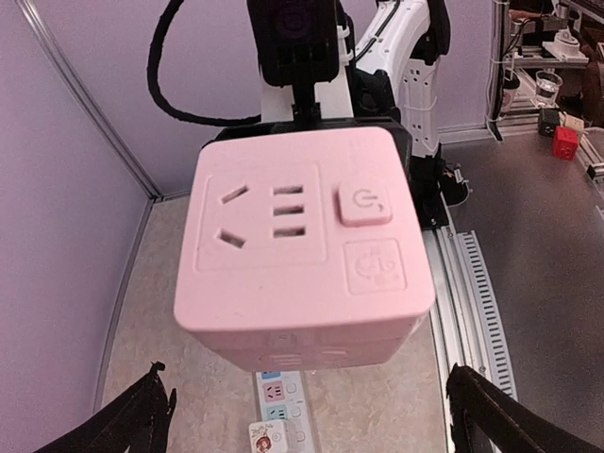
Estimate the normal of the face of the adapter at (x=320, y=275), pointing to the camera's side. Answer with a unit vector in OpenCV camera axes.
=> [-0.10, -0.54, -0.83]
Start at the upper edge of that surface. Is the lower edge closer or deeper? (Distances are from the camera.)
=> closer
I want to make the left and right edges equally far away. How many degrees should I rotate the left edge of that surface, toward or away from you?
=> turn it toward me by 3 degrees
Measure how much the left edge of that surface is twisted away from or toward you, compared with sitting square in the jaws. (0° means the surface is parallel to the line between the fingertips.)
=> away from me by 5 degrees
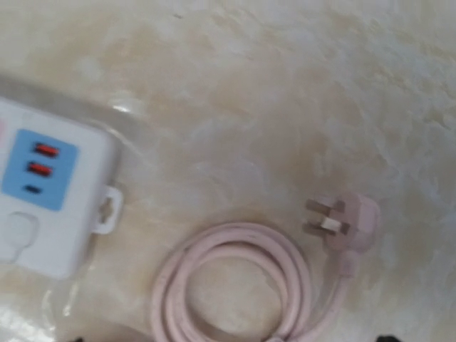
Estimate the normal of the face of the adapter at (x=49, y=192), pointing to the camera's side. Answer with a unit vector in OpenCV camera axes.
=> [0.22, -0.07, -0.97]
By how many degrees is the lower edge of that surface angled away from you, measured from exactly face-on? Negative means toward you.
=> -1
